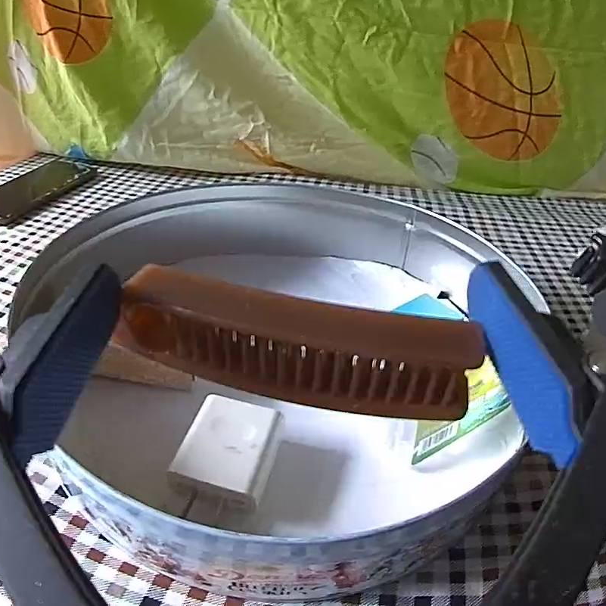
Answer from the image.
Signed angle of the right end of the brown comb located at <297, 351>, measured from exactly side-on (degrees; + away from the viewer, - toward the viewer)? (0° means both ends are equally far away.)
-7
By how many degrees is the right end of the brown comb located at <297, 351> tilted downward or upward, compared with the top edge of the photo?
downward by 12 degrees
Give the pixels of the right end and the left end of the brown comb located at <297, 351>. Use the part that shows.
<480, 379> and <119, 301>
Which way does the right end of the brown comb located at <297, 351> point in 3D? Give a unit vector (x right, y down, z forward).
x=0.97, y=0.21, z=-0.11
